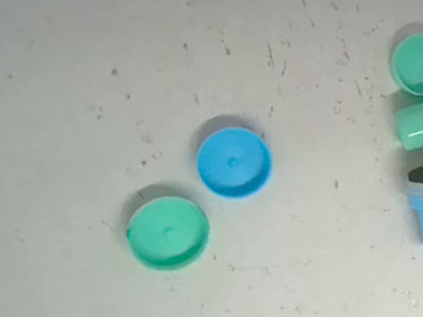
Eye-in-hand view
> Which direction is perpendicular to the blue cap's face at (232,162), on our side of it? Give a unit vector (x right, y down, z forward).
x=0.02, y=0.06, z=-1.00
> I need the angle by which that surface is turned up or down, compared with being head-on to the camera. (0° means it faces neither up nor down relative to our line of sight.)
4 degrees down
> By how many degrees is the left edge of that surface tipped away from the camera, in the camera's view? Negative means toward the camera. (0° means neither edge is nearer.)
-3
